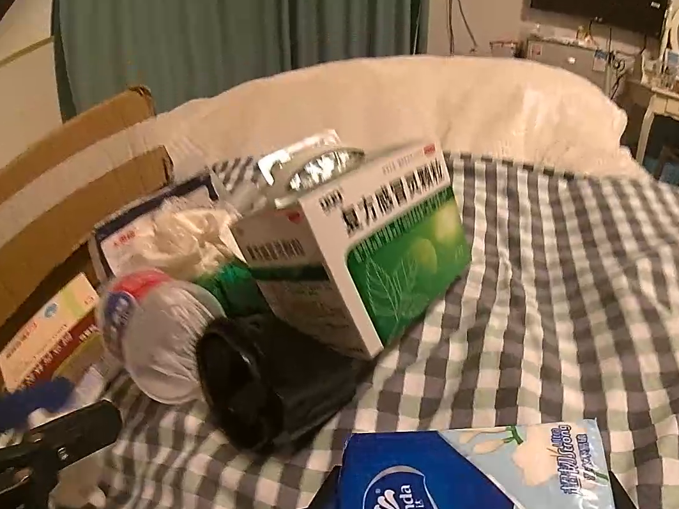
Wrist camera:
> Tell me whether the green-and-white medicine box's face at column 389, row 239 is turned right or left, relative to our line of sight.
right
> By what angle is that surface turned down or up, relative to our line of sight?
up by 2°
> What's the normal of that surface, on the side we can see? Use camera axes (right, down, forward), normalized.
(0.58, -0.01, -0.81)
